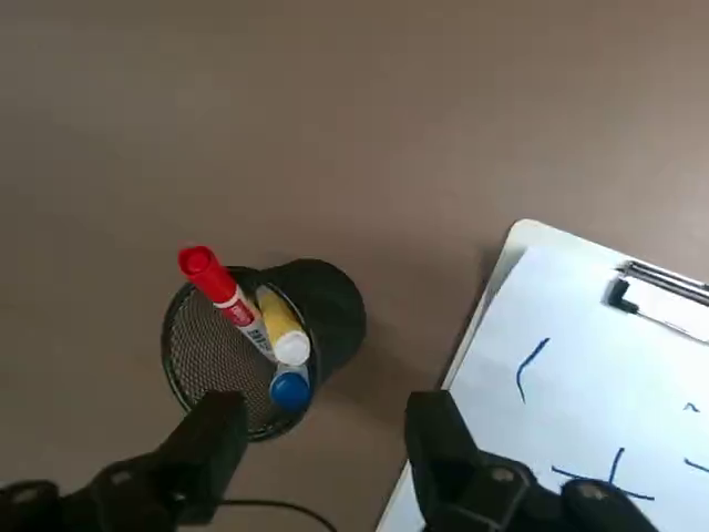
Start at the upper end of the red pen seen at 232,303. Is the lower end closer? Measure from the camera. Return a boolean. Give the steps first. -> Ends: lower 277,358; upper 187,246
Axis, upper to lower (right, down, forward): [0.10, 0.50, 0.86]
Result: False
